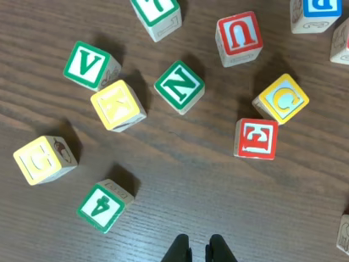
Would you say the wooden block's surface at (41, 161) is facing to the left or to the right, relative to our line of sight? To the left.
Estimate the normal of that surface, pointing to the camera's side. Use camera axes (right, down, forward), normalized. x=-0.08, y=-0.08, z=-0.99
